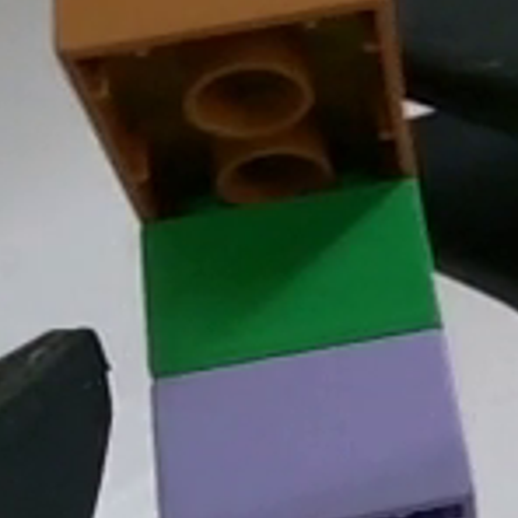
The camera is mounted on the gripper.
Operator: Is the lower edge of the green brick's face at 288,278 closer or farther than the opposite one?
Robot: Closer
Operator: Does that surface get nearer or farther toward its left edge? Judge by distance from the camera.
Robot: Farther
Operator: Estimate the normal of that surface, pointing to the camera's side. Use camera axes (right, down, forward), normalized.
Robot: (-0.21, -0.42, -0.88)
